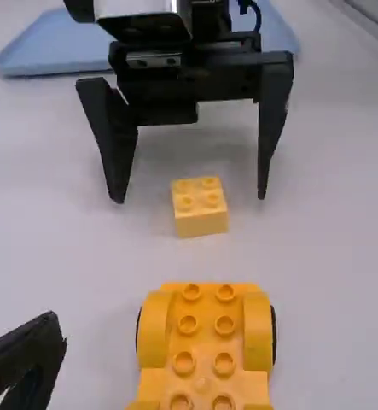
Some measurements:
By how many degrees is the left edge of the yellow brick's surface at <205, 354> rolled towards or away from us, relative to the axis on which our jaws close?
1° towards us
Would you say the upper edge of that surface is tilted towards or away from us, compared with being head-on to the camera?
Away from us
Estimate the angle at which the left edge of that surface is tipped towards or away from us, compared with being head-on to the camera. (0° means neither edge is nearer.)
2° away from us
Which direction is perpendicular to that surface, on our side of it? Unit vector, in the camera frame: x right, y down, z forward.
[-0.06, -0.72, -0.69]
